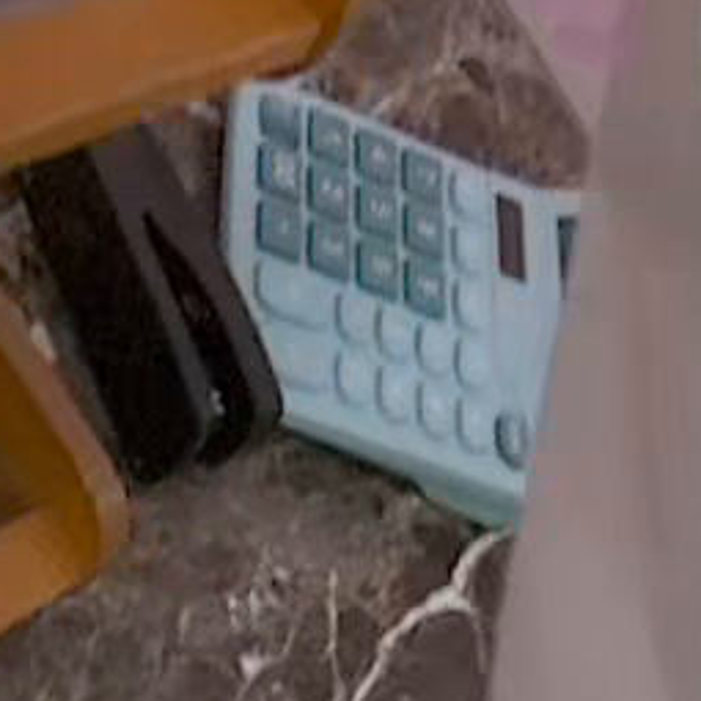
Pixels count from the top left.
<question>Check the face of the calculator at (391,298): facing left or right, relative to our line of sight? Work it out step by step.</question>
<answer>Normal (right, down, forward): x=0.51, y=-0.54, z=-0.66
Result: right</answer>
